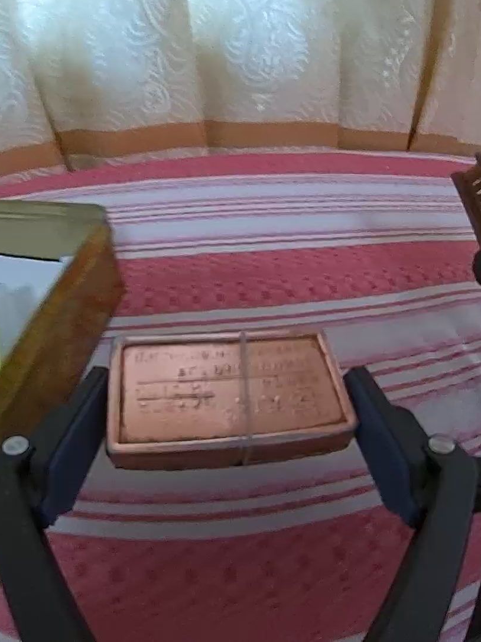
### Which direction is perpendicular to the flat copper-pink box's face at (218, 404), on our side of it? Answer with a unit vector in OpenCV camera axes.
[0.09, -0.67, -0.74]

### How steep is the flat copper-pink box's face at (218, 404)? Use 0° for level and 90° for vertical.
3 deg

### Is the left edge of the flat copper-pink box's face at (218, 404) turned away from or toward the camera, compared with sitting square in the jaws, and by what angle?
3 deg toward the camera

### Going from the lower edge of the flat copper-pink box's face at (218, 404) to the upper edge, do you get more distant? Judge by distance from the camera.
Yes

